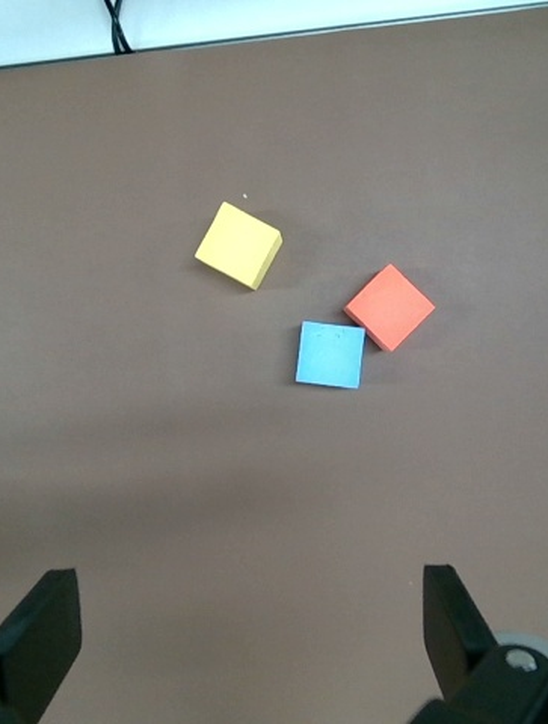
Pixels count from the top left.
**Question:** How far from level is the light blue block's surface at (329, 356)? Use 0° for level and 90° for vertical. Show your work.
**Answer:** Normal (right, down, forward): x=-0.10, y=0.04, z=-0.99
Up: x=-0.06, y=0.04, z=-1.00
Result: 2 deg

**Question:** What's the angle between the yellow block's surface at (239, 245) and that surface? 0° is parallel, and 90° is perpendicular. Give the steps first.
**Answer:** Normal (right, down, forward): x=-0.07, y=0.05, z=-1.00
Other normal: x=-0.10, y=0.04, z=-0.99
Result: 2 deg

